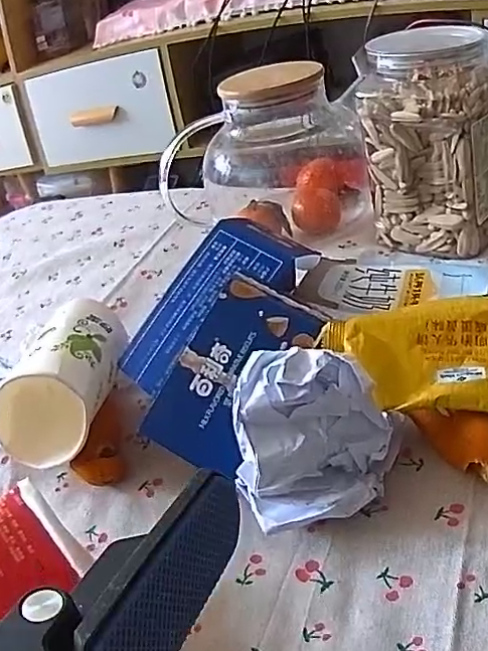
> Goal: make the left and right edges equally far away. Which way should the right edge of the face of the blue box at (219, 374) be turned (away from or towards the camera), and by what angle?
Turn it away from the camera by 5°
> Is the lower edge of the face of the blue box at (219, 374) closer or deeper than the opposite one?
Closer
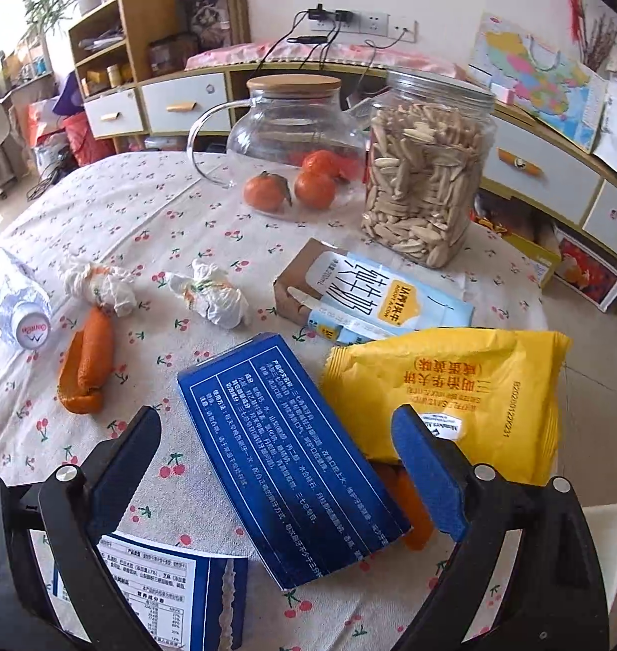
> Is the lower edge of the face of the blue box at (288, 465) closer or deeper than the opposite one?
Closer
